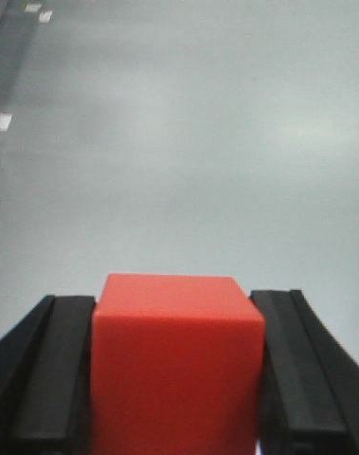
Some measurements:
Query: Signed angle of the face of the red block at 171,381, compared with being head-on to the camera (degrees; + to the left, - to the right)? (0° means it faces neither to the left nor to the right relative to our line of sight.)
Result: -3
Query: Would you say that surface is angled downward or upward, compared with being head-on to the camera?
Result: Downward
